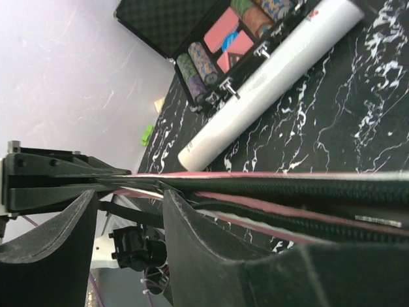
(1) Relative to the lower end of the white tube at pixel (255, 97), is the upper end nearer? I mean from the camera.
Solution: Yes.
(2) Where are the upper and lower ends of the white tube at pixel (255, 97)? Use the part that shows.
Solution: (351, 1) and (184, 168)
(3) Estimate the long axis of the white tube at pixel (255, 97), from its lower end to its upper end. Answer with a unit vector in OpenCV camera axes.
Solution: [0.65, -0.66, -0.36]
